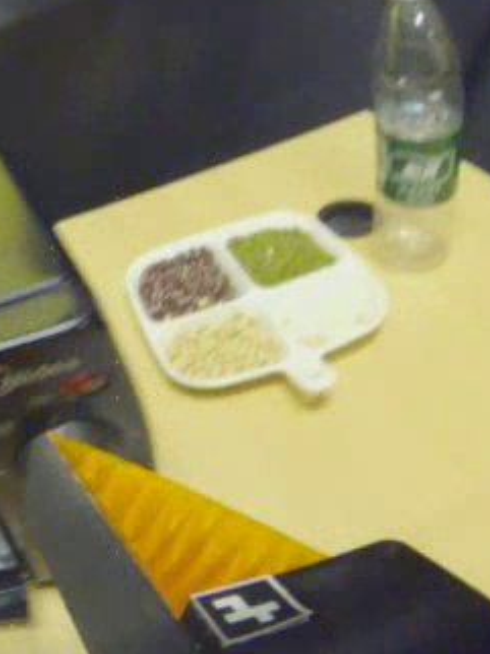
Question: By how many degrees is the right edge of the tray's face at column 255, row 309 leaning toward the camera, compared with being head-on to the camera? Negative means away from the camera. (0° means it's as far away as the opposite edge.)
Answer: -2

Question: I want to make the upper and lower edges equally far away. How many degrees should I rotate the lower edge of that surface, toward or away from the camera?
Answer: turn it away from the camera by 49°

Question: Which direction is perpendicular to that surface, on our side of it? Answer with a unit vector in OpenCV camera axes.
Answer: x=0.02, y=-0.73, z=-0.68

